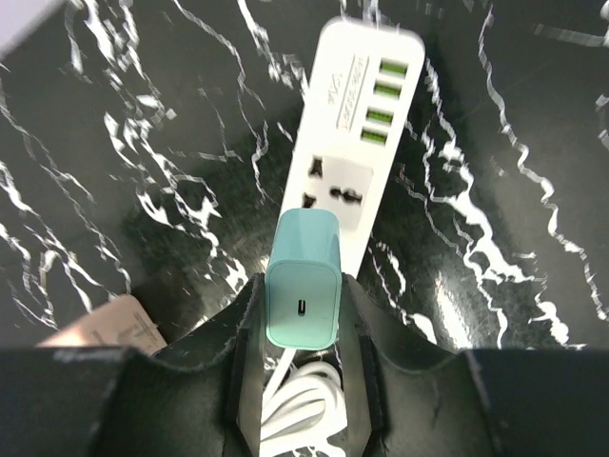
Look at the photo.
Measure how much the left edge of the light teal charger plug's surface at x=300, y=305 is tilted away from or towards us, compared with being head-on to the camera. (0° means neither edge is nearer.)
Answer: 4° away from us
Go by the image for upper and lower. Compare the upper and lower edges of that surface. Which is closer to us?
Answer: The upper edge
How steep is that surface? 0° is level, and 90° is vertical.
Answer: 12°
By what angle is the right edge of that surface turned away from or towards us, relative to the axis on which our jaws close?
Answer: 2° towards us
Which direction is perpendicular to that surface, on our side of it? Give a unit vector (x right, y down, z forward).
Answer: x=-0.05, y=0.39, z=-0.92
